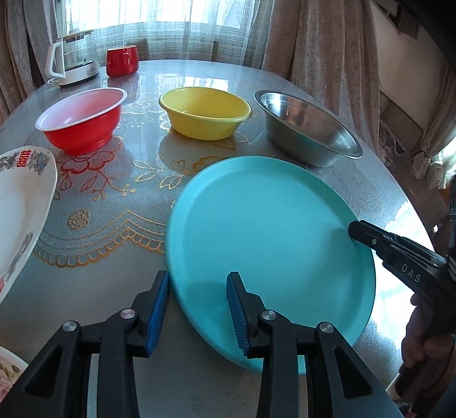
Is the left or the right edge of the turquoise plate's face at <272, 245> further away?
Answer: Right
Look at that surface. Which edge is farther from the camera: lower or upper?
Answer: Upper
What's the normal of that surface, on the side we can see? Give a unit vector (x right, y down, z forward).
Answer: (0.24, -0.59, -0.77)
